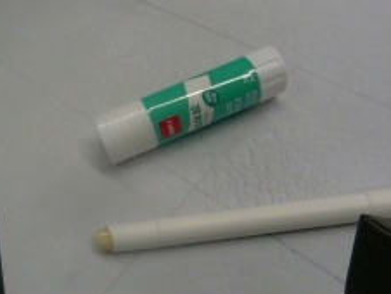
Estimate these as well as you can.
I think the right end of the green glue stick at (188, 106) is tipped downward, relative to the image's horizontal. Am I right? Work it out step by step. Ends: right (284, 67); left (102, 140)
Result: no
